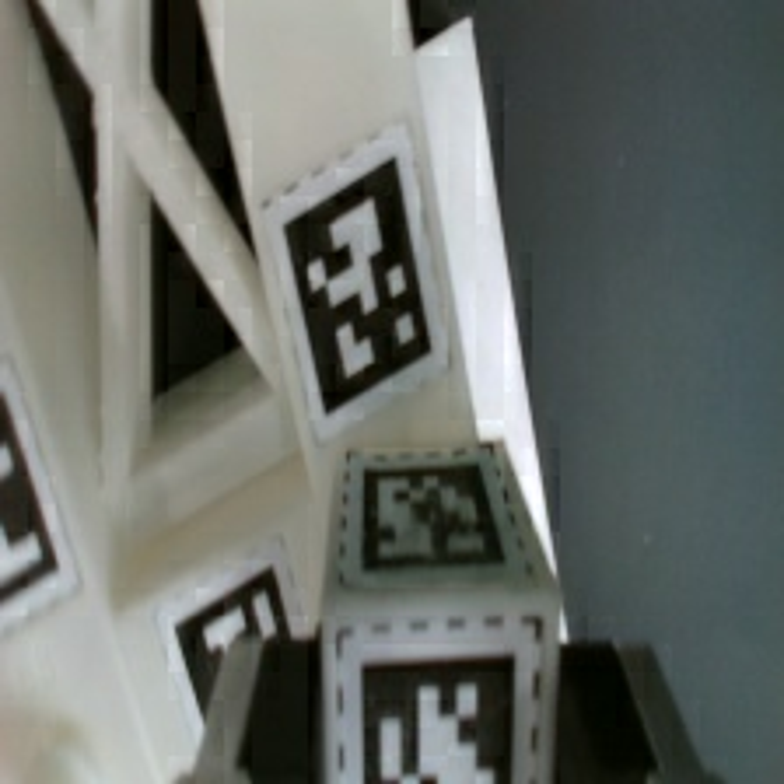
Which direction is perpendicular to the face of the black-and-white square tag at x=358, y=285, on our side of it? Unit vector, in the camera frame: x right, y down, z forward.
(0.03, 0.30, -0.95)
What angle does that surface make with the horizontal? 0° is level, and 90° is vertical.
1 degree
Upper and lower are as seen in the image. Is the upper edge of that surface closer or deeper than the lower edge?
closer
